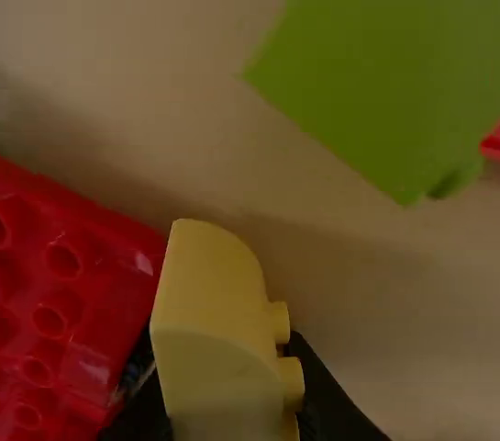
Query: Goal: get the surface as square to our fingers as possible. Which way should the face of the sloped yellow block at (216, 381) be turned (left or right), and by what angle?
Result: Turn it left by 1 degree.
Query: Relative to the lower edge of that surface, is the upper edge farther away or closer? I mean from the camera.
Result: Closer.
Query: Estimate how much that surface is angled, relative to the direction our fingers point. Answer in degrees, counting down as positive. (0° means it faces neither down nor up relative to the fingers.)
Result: -4
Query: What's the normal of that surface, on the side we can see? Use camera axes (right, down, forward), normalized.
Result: x=0.05, y=0.37, z=-0.93
